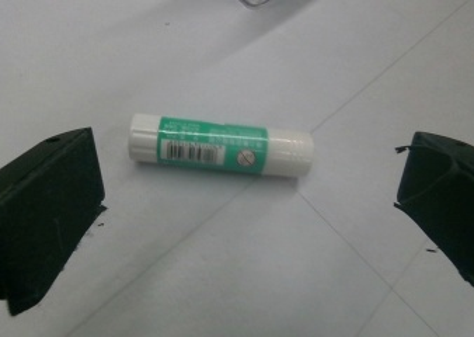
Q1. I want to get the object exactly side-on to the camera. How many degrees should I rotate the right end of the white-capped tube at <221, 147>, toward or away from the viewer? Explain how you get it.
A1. Ends: right <312, 157>; left <129, 136>
Axis, left to right (right, down, forward): x=0.99, y=0.11, z=0.13
Result: Turn it toward the viewer by 5 degrees.

